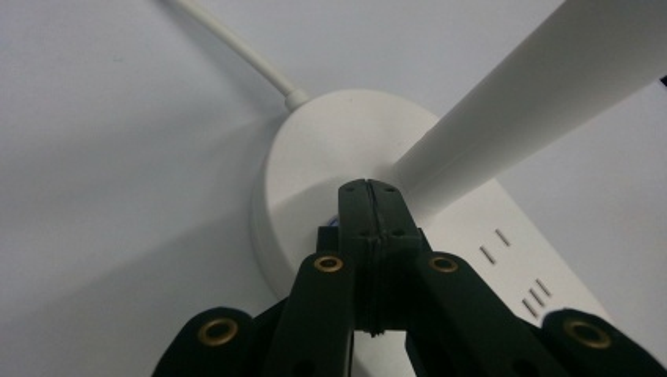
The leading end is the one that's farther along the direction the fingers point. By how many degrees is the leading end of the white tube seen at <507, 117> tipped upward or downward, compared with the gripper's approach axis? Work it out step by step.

Ends: left <400, 195>; right <666, 1>
Axis, right to left (right, down, forward): [-0.35, 0.40, 0.85]
Fingers: [0.00, -0.30, 0.95]
Result: 43° downward

